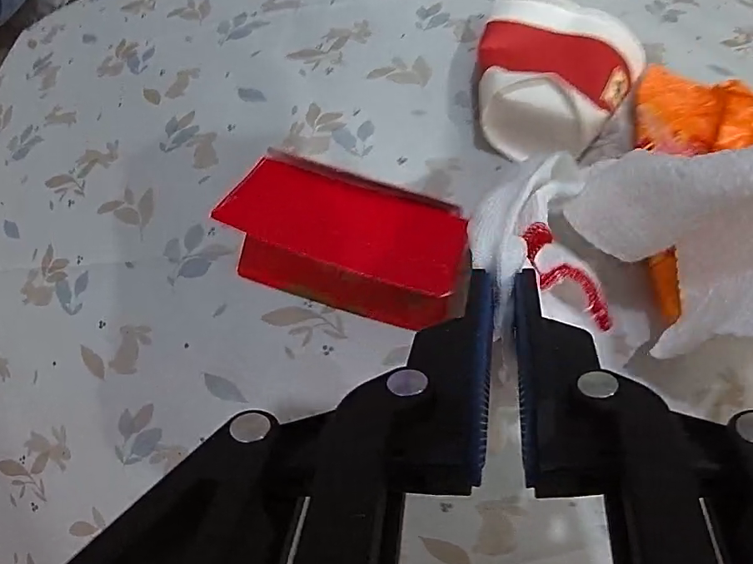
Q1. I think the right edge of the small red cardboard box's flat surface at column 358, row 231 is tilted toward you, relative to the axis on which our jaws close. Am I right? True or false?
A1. False.

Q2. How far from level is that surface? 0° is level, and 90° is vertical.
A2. 14 degrees.

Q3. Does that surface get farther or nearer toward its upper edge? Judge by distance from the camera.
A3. Farther.

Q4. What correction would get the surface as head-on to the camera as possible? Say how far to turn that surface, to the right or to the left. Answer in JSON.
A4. {"turn": "right", "degrees": 2}

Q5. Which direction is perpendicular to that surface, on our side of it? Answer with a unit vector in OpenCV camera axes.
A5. x=-0.01, y=-0.59, z=-0.80

